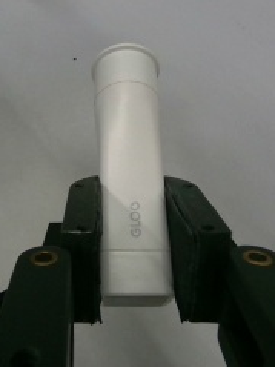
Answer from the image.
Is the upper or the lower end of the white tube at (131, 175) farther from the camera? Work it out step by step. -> Ends: lower (141, 305); upper (121, 43)
Axis, upper to lower (right, down, forward): (0.07, 0.94, -0.34)
Result: upper
